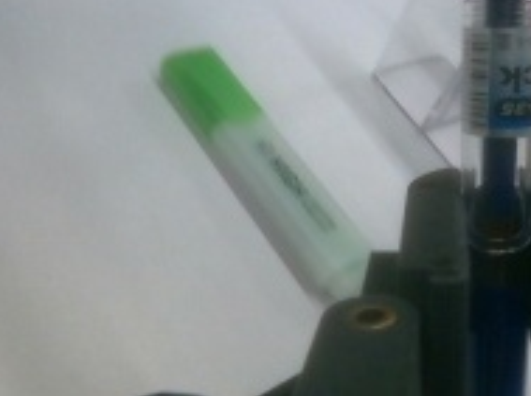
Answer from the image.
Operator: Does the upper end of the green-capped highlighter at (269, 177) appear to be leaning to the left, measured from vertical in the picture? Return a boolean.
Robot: True
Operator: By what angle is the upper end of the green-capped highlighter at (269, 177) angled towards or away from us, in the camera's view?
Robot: Away by 25 degrees.
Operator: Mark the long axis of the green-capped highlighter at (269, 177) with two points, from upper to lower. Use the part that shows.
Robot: (175, 53) and (358, 293)
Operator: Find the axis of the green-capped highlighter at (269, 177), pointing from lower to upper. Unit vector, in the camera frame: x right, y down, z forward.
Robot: x=-0.54, y=-0.75, z=0.39
